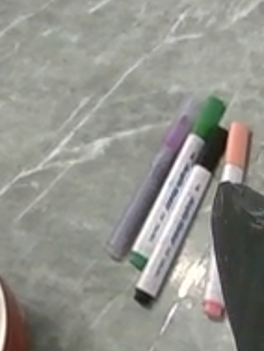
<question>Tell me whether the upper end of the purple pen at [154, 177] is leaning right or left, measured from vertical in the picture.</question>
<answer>right</answer>
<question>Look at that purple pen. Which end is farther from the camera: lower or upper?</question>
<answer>the upper end</answer>
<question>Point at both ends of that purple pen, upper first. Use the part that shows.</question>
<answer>[196, 97] and [112, 257]</answer>
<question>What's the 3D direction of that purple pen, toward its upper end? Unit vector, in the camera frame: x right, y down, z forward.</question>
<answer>(0.46, -0.86, 0.23)</answer>
